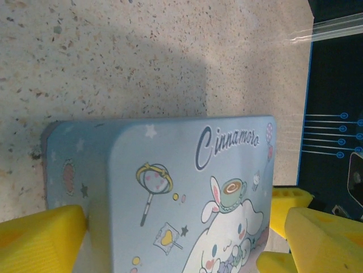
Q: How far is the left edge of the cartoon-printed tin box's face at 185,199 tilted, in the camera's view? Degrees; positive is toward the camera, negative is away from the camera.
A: 51
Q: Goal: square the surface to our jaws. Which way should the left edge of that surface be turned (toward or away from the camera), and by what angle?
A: turn it away from the camera by 49°
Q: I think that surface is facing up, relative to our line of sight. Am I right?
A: no
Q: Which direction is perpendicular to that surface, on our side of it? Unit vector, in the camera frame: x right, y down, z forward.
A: [0.74, 0.08, -0.66]
